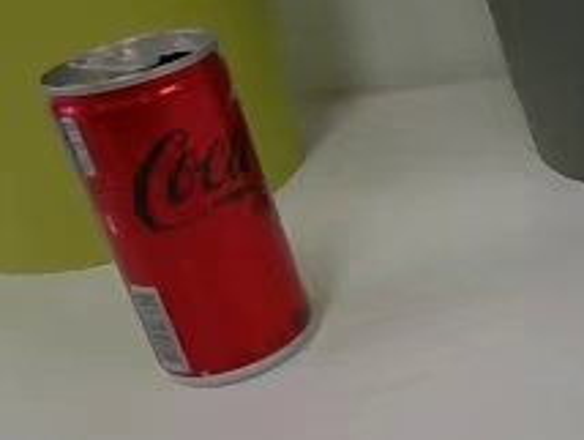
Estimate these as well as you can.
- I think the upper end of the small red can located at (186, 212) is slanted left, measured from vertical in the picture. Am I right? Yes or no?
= Yes
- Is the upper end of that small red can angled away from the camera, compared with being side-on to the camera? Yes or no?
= No
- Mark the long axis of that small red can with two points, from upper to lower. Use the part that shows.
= (123, 41) and (247, 374)
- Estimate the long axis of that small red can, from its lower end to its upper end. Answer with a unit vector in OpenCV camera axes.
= x=-0.27, y=-0.89, z=-0.37
